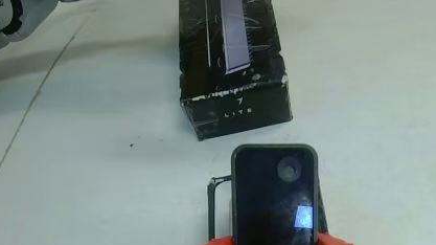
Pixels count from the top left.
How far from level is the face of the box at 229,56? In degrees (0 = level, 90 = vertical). 1°
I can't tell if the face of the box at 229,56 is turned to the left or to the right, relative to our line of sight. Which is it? to the left
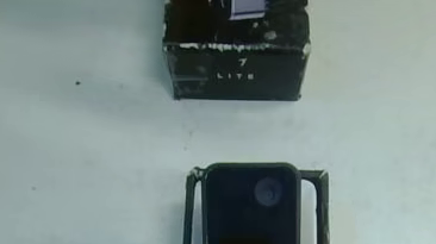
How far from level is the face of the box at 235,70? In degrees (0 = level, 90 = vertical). 87°
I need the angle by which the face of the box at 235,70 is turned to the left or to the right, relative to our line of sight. 0°
